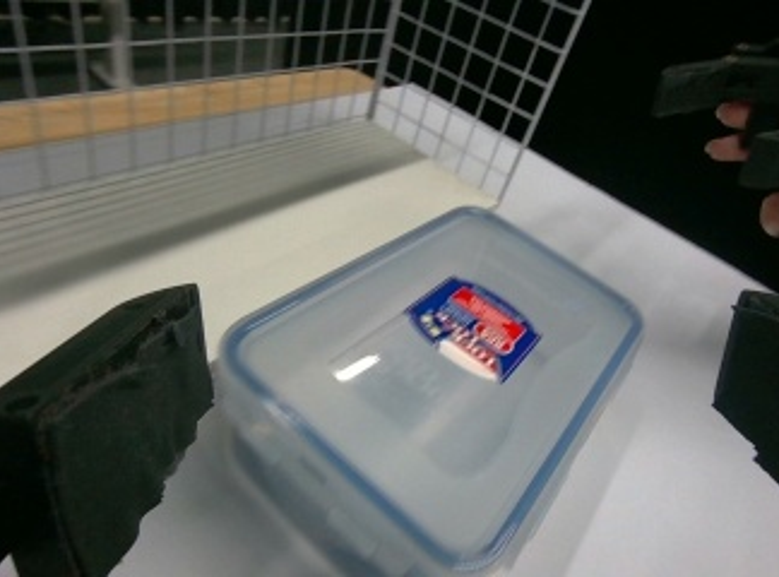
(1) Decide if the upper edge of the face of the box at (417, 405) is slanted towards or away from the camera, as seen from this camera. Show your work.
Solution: Normal (right, down, forward): [0.25, -0.72, -0.65]
Result: away from the camera
